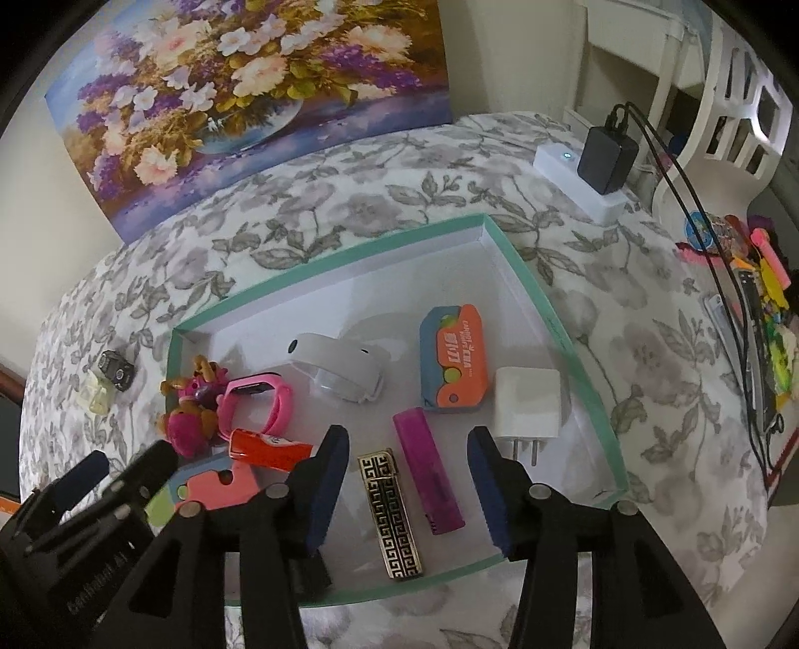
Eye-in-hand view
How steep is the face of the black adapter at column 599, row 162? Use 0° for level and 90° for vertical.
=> 87 degrees
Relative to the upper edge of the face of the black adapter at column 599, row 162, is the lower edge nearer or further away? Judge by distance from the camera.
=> further away
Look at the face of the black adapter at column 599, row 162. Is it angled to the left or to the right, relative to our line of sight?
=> left
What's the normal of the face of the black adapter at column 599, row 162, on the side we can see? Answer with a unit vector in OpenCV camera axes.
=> (-0.86, 0.50, -0.10)
